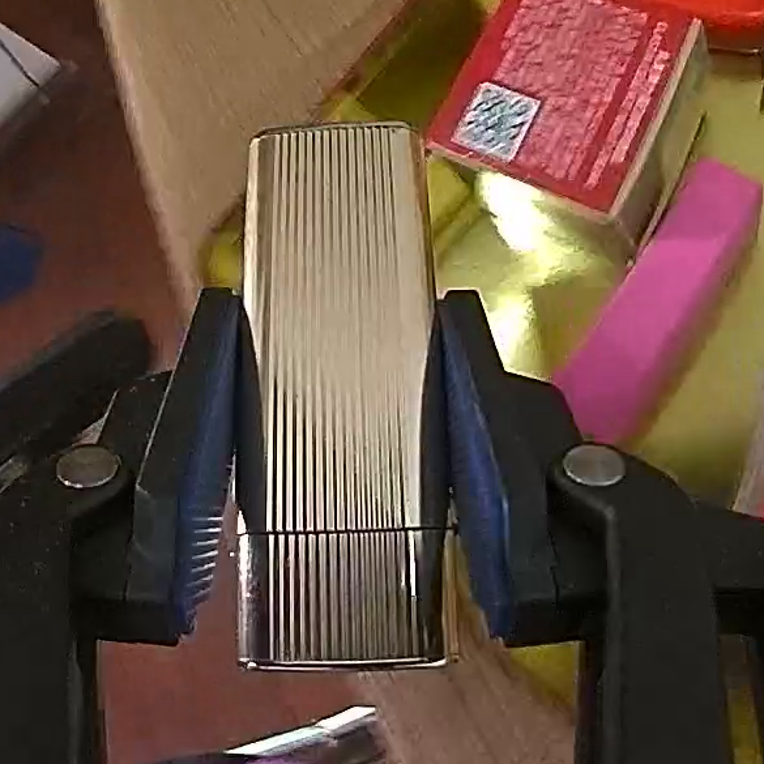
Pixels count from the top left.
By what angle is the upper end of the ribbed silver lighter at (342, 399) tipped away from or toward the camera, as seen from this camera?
12° away
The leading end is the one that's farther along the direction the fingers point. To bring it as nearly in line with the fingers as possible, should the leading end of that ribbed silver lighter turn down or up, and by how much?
turn it 44° down
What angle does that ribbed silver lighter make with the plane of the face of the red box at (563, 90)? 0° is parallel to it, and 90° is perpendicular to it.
4°
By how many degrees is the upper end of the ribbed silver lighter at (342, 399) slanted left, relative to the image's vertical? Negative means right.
0
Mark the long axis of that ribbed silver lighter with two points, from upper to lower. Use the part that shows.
(340, 123) and (344, 671)
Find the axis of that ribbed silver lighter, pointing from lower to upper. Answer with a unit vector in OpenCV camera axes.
(-0.02, -0.98, 0.20)
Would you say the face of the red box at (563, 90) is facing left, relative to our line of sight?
yes
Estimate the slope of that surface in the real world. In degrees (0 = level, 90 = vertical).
3°
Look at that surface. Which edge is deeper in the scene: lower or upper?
upper
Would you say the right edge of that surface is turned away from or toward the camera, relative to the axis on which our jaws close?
toward
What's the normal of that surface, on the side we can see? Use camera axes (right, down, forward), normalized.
(-0.40, -0.11, -0.91)
